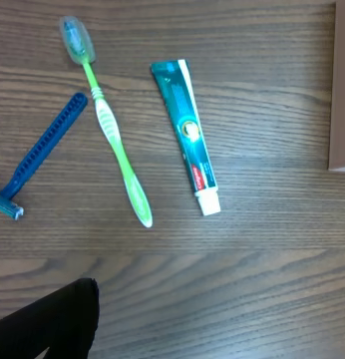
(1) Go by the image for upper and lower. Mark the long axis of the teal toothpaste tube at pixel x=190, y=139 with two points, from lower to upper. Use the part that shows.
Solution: x=213, y=213 and x=167, y=60
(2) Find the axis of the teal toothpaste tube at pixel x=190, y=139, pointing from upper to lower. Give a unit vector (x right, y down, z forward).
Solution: [0.27, 0.95, -0.15]
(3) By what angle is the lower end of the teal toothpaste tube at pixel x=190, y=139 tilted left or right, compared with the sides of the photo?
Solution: right by 17 degrees
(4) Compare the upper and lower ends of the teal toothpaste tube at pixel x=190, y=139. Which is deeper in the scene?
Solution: upper
